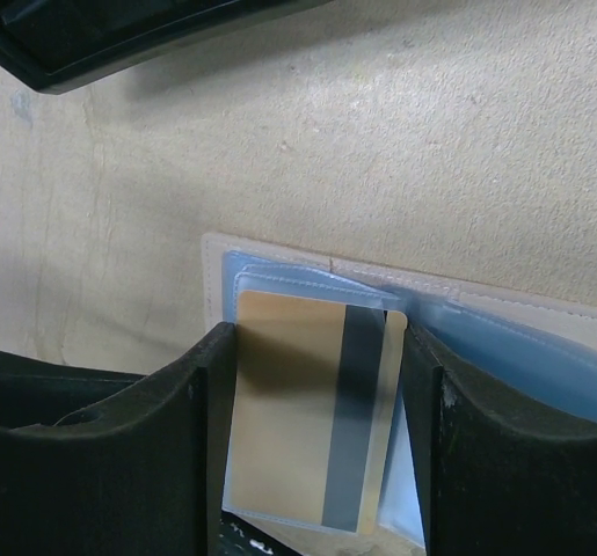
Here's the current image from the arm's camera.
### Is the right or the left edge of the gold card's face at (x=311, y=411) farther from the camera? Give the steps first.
Normal (right, down, forward): x=-0.23, y=0.27, z=-0.94
Result: the left edge

